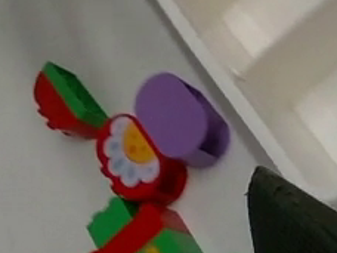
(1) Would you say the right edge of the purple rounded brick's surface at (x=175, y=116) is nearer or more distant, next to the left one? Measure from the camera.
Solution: Nearer.
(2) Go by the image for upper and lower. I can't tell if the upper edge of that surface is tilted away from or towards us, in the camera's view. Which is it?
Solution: Away.
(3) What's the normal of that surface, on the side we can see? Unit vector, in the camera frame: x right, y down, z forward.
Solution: (-0.51, -0.29, -0.81)
